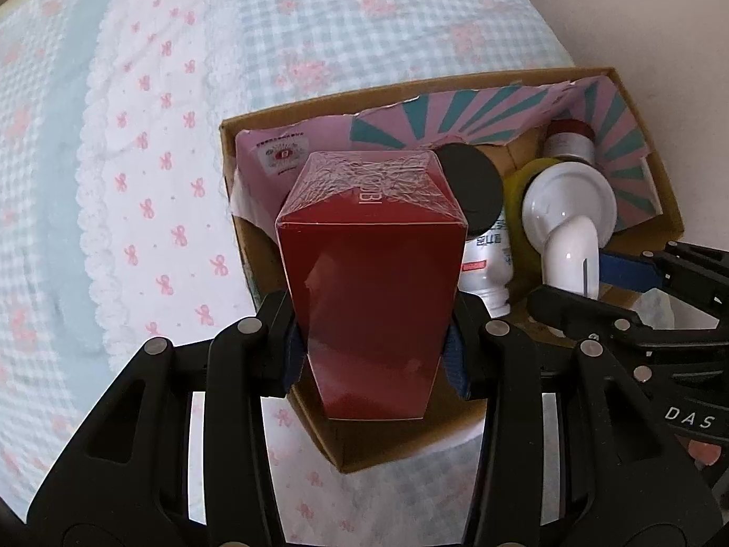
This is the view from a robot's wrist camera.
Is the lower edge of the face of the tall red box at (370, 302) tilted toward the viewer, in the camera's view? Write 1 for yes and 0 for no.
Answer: 0
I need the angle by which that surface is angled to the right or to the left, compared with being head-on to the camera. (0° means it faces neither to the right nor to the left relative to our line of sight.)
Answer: 0°
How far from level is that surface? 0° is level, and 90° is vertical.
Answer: 41°
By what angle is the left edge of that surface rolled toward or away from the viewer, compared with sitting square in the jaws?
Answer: 0°
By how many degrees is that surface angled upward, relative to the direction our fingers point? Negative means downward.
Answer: -7
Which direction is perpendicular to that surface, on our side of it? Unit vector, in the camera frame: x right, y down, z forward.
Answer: [-0.02, 0.62, -0.79]
